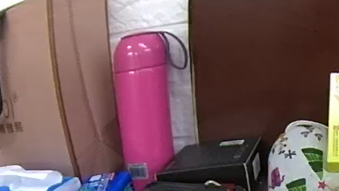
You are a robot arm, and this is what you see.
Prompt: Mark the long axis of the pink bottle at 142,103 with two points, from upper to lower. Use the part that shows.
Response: 139,32 and 150,174

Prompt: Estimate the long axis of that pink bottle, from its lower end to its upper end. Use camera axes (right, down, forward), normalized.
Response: [-0.10, -0.99, -0.11]

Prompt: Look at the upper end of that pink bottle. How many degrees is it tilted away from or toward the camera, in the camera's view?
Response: toward by 7°

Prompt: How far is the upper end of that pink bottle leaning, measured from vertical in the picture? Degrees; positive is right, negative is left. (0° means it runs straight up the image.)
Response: -4

